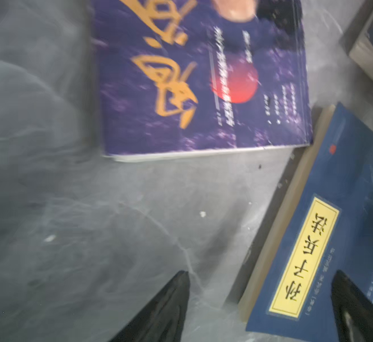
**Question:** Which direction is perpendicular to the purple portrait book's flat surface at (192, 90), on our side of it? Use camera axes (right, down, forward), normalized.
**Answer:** [0.03, -0.13, -0.99]

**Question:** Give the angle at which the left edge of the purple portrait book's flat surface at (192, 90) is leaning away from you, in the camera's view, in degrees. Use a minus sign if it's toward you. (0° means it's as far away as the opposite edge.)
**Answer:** -6

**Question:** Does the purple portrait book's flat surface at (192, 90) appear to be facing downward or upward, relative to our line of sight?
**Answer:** upward

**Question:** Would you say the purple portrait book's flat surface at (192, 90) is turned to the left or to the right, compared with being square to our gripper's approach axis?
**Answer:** to the right

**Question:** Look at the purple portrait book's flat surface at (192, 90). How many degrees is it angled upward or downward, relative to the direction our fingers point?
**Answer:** upward by 34°

